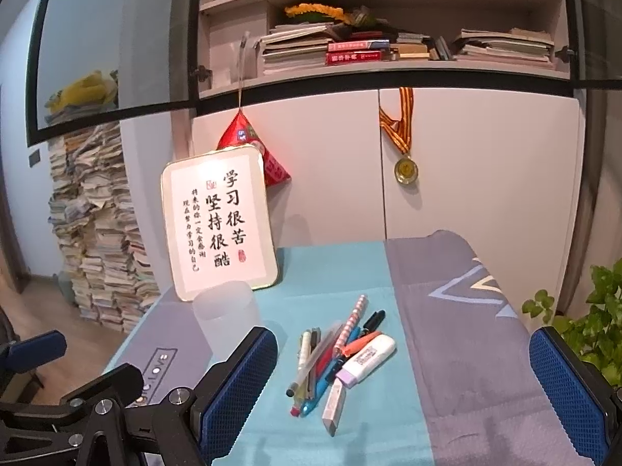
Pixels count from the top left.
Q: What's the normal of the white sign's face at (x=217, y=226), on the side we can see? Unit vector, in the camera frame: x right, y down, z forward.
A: x=0.05, y=-0.08, z=-1.00
